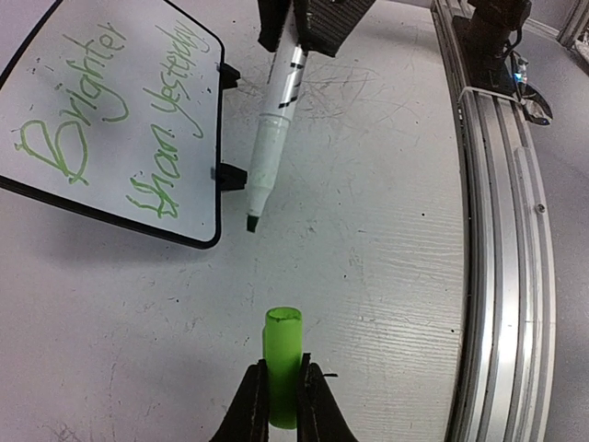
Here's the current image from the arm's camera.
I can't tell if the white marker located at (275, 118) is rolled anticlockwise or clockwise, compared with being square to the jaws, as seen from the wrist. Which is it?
Clockwise
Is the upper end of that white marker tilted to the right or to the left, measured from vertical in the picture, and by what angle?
To the right by 13 degrees
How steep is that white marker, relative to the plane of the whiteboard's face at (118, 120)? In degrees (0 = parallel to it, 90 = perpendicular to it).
33 degrees
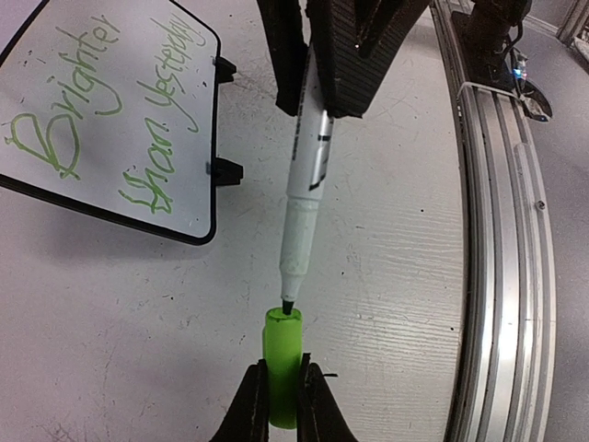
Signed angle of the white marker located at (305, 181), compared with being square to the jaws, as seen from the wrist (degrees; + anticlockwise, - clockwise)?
-7
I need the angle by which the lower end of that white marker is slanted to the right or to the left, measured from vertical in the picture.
To the left by 6 degrees
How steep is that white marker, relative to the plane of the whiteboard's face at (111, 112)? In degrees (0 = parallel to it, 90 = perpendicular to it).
29 degrees
